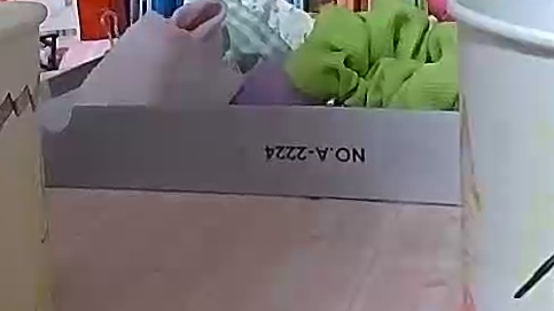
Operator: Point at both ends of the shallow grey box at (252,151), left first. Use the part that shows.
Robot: (45,150) and (461,159)
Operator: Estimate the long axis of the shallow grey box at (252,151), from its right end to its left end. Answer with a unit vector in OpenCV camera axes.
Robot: (-0.94, -0.03, 0.34)
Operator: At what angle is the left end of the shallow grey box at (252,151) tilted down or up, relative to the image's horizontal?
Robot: up by 1°
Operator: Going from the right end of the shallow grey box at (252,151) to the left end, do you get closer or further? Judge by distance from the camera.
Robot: further
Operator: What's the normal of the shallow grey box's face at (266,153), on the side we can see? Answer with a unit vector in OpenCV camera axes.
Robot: (-0.34, 0.28, -0.90)
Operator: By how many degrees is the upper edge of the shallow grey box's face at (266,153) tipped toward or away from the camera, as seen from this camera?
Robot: toward by 17°
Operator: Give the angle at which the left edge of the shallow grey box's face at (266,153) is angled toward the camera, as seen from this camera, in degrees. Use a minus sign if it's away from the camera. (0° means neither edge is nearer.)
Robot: -21
